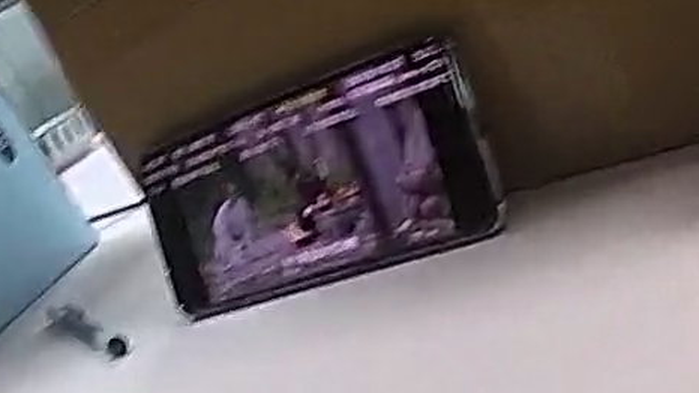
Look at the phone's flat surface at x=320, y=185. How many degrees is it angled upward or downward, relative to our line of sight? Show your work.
Normal (right, down, forward): (-0.52, 0.10, -0.85)
Result: down by 7°

